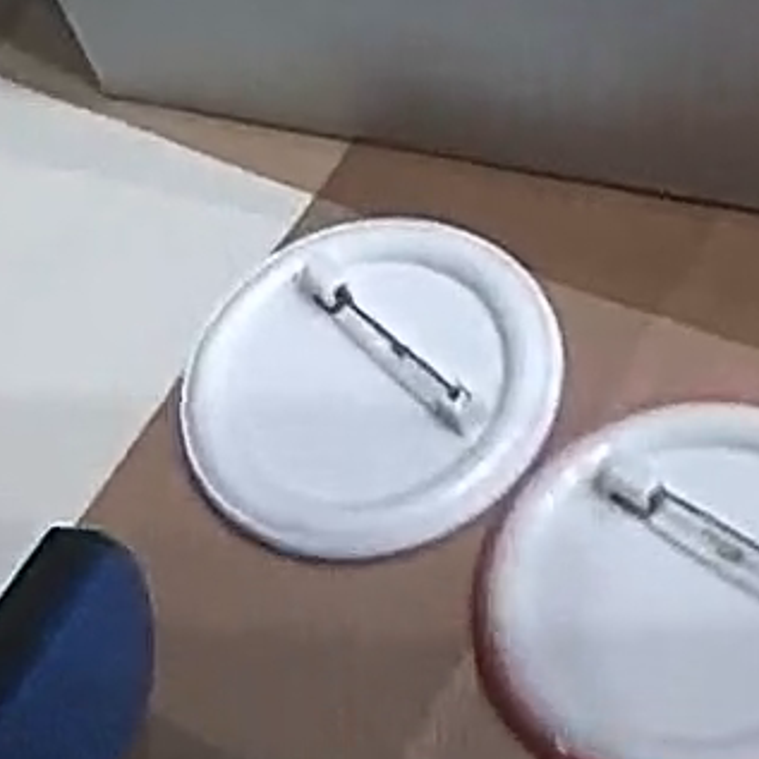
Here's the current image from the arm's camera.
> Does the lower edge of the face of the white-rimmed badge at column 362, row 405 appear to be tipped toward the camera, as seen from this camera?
Yes.
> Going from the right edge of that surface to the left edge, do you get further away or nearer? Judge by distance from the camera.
Further away.
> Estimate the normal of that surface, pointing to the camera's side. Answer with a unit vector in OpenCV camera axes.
(-0.26, -0.54, -0.80)
